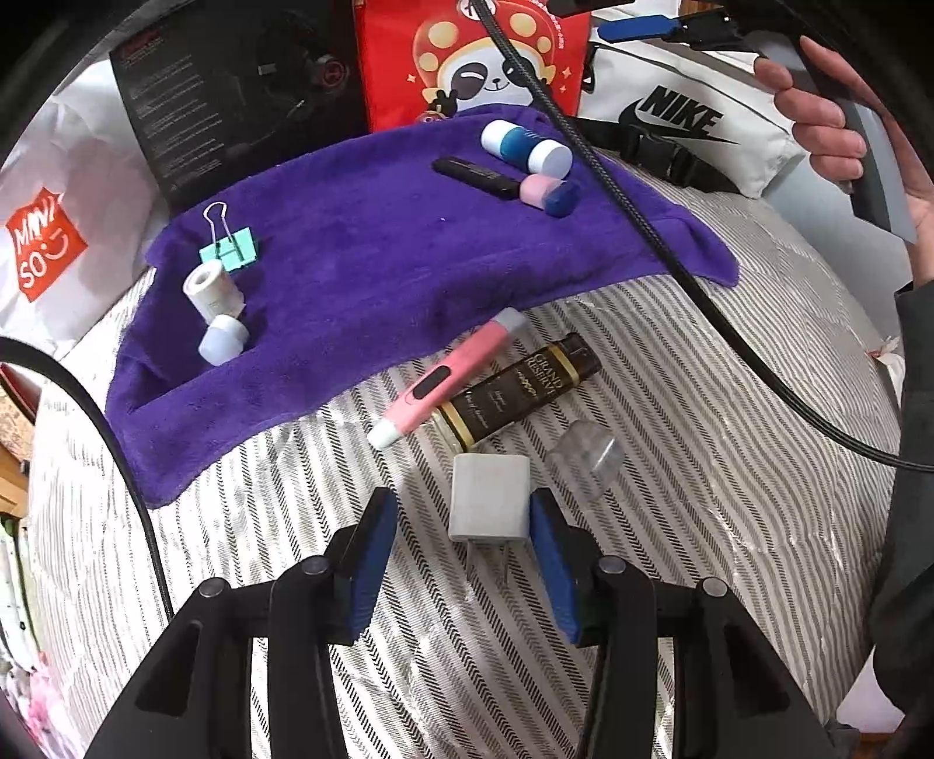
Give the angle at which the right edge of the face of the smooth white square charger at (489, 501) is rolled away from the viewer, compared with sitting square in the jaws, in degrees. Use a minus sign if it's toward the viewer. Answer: -8
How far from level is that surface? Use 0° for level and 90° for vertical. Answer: 9 deg.
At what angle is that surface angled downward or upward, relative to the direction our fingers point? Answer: 36 deg upward.
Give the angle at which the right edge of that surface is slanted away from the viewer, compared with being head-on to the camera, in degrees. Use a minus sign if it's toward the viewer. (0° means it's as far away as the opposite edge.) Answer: -2
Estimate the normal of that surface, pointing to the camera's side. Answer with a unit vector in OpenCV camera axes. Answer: x=-0.10, y=-0.42, z=-0.90
